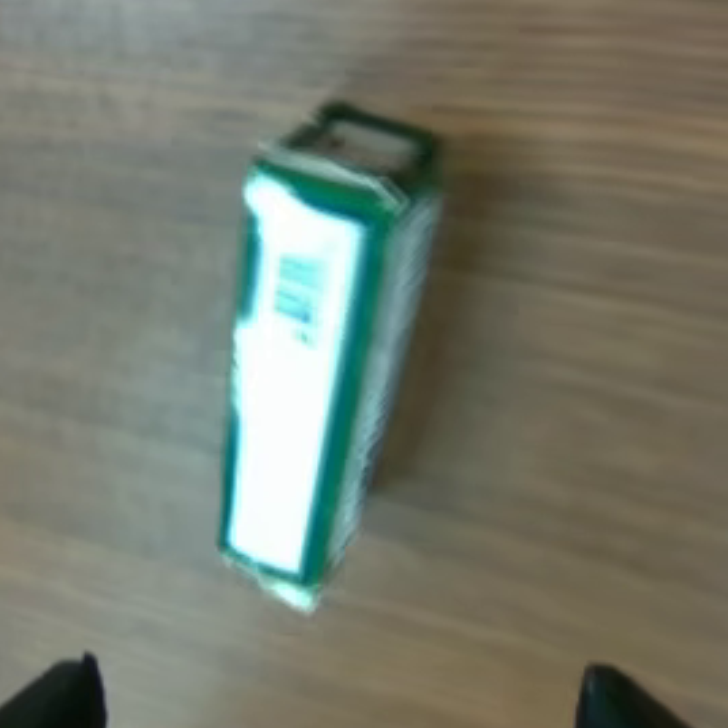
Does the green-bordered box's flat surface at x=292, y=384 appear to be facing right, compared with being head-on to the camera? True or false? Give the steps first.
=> Normal (right, down, forward): (-0.33, 0.50, -0.80)
Result: false
